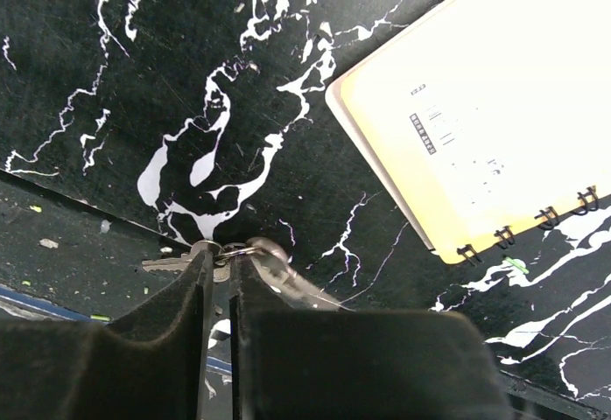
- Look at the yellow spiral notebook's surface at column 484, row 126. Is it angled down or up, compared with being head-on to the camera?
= down
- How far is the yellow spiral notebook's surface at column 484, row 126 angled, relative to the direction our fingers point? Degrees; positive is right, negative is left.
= -6
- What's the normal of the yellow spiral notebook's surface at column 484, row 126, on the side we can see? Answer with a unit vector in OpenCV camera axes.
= [0.05, 0.50, -0.87]
